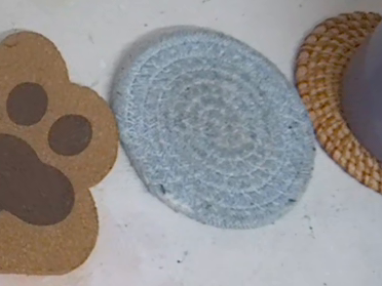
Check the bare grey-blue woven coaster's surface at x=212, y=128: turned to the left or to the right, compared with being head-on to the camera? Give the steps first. Normal (right, down, forward): [0.41, -0.42, -0.81]
Result: right
